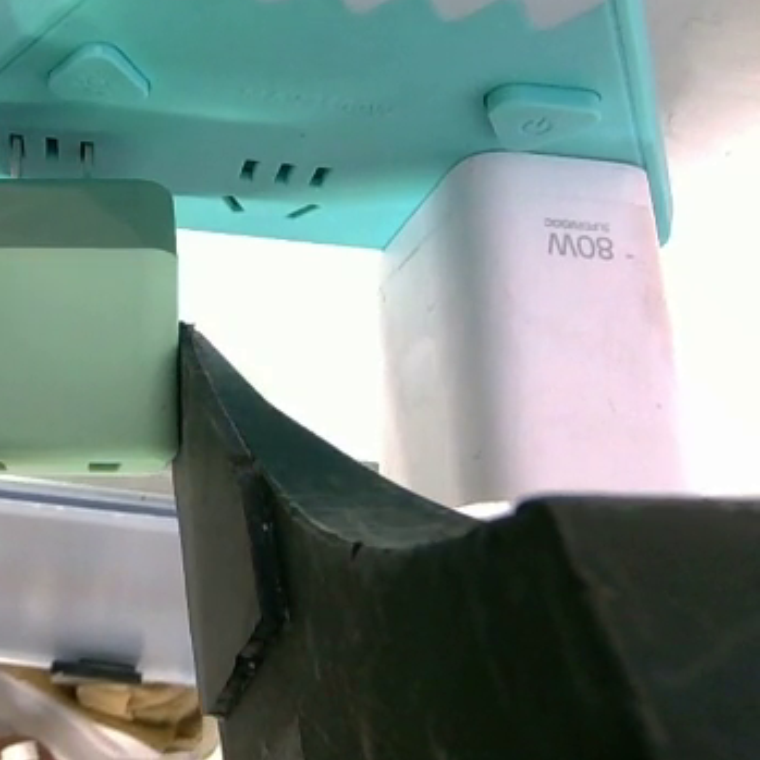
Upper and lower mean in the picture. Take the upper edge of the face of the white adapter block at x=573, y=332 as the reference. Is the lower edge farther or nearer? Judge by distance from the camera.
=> Nearer
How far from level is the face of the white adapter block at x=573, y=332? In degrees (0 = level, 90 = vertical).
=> 75 degrees
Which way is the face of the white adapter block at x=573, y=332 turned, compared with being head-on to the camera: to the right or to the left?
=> Right
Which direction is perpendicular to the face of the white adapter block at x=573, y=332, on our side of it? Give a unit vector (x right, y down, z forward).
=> x=0.36, y=-0.20, z=-0.91
